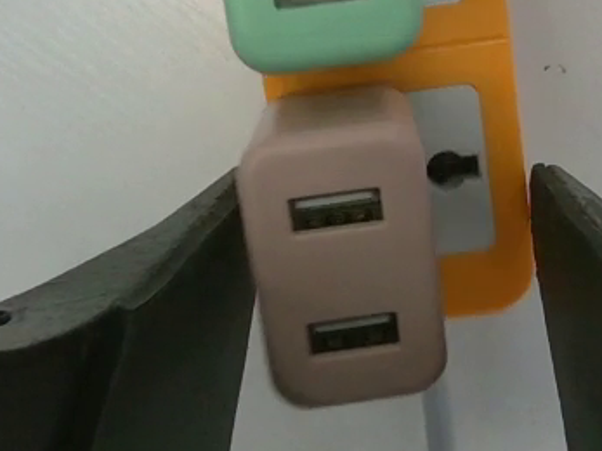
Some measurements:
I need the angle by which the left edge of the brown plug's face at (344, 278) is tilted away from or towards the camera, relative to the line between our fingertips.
6 deg towards
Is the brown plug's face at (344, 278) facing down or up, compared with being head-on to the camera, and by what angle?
20 deg down
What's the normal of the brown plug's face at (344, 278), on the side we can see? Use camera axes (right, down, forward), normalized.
[-0.03, 0.28, -0.96]
